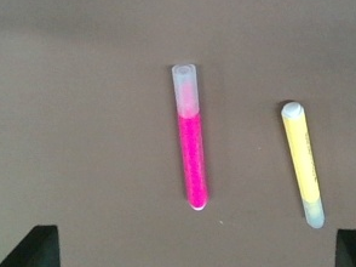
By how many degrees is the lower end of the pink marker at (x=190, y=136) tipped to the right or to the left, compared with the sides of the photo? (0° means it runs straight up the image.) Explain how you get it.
Ends: lower (x=198, y=209); upper (x=183, y=64)
Result: right by 6°
